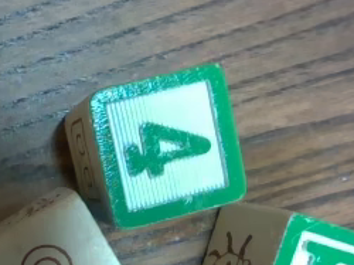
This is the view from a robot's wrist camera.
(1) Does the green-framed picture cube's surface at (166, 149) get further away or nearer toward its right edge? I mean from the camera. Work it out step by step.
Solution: Normal (right, down, forward): x=0.36, y=-0.09, z=-0.93
Result: Further away
